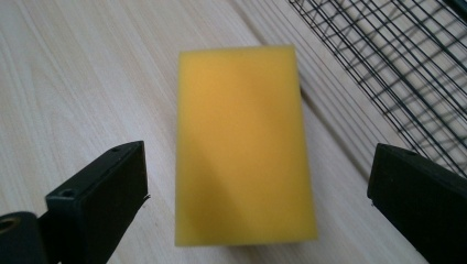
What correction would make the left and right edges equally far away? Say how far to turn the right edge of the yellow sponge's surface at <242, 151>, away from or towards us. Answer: 0 degrees.
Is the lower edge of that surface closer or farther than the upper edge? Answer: Closer.
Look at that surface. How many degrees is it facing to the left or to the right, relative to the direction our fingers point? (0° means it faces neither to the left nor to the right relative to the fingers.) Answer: Left by 3 degrees.
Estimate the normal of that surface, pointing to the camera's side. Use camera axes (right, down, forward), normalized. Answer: x=-0.04, y=-0.23, z=-0.97
